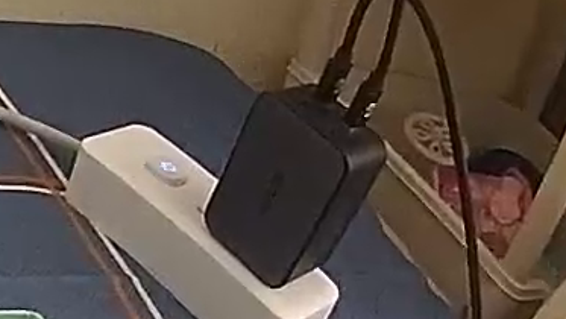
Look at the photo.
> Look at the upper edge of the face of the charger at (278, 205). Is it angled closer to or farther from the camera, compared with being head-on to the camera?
closer
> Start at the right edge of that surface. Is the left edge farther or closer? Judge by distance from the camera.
farther
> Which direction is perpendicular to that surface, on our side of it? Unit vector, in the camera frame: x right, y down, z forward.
x=-0.45, y=0.22, z=-0.86
